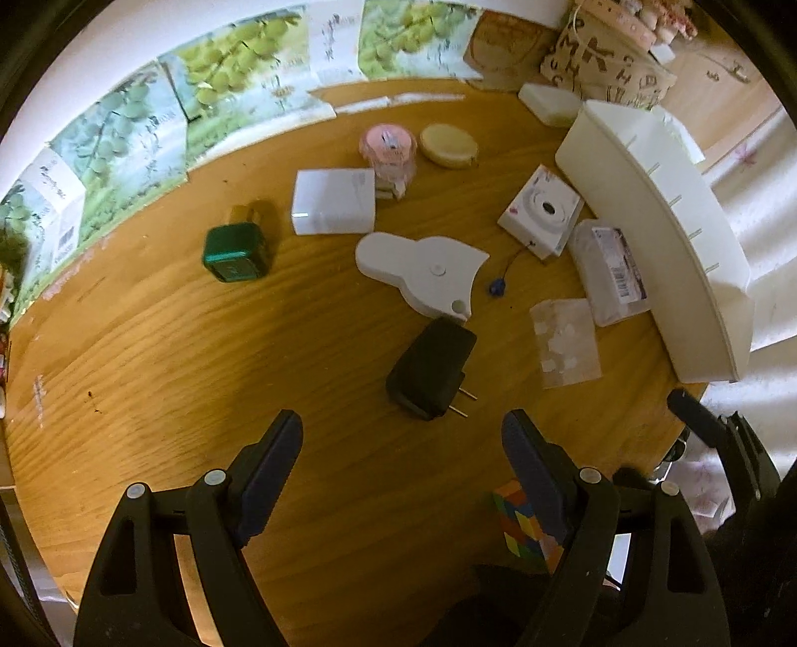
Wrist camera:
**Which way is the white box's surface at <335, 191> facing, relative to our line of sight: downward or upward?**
Upward.

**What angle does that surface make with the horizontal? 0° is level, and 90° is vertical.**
2°.

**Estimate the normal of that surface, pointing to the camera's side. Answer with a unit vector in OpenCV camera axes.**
[0.14, -0.22, -0.96]

